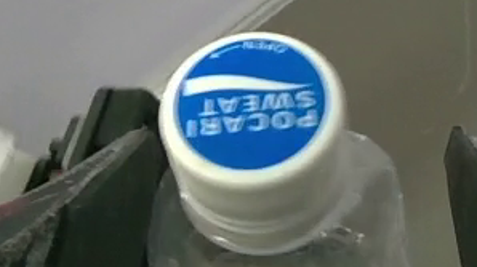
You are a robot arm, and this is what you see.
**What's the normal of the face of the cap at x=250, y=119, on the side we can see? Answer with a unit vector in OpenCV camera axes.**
[-0.18, -0.43, -0.89]

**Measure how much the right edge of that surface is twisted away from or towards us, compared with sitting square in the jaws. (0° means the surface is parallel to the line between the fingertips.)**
Towards by 5°

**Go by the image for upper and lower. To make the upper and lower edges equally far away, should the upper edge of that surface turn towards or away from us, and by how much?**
Turn it towards us by 27°

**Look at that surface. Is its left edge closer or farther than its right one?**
Farther

